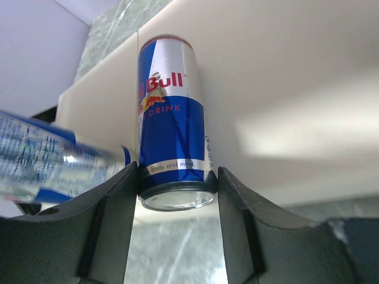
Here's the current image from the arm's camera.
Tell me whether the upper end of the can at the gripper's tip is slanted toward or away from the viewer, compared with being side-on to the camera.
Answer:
away from the viewer
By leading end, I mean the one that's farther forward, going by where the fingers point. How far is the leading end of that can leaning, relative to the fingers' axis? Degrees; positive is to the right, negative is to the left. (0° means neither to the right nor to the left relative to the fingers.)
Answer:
-8
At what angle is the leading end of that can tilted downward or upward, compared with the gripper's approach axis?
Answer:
upward by 15 deg
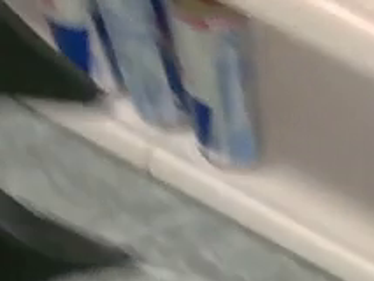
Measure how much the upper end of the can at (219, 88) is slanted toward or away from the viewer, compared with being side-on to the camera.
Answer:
toward the viewer by 41 deg
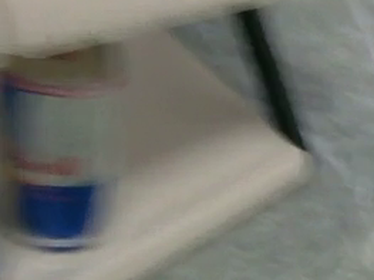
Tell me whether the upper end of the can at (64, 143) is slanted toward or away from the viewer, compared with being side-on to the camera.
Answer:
toward the viewer
